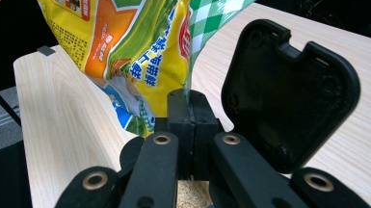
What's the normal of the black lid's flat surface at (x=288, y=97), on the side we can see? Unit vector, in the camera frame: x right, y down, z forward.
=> [-0.91, 0.18, -0.38]
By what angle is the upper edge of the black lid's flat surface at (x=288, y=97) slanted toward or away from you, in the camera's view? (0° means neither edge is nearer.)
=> Toward me by 13 degrees
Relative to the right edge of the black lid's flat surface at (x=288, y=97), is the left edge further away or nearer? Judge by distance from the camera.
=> Further away
